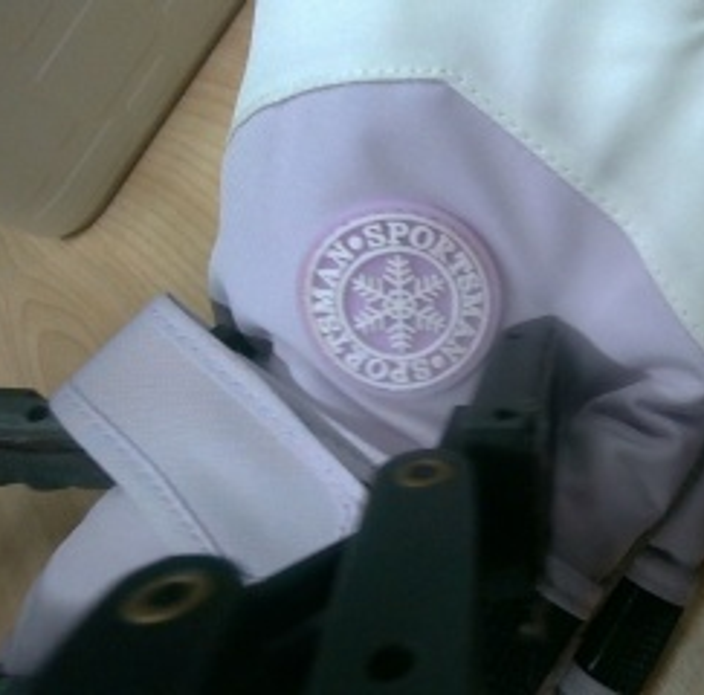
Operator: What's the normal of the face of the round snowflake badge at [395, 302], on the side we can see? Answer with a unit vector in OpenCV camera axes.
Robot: (-0.40, 0.26, -0.88)
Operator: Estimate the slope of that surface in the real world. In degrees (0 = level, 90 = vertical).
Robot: 40°
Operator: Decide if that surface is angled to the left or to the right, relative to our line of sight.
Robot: To the left
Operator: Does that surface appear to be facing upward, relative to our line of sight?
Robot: No
